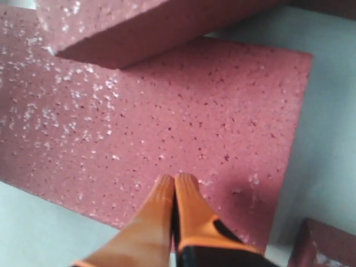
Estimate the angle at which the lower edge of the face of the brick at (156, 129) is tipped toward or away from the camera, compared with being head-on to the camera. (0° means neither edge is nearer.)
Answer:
Away from the camera by 5 degrees.
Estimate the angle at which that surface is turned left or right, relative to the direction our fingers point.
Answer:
Left by 19 degrees.
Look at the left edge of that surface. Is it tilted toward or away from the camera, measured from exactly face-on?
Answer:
Away from the camera.
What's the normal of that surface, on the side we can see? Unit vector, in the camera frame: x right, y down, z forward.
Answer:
(-0.30, 0.09, -0.95)
